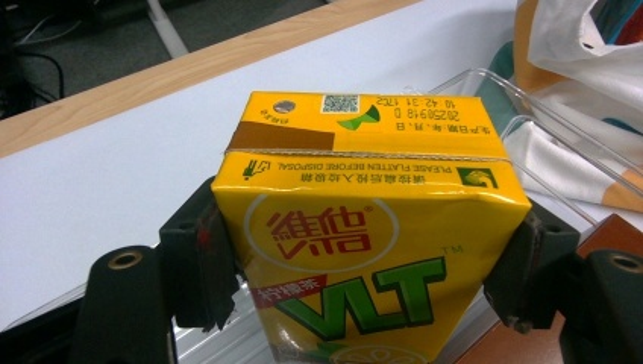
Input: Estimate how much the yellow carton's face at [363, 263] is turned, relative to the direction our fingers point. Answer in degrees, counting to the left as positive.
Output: 5
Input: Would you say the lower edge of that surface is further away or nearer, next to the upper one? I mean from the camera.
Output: further away
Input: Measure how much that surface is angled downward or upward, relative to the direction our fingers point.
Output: 20° down
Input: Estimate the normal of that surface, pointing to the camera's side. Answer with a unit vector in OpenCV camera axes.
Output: (-0.07, 0.60, -0.79)
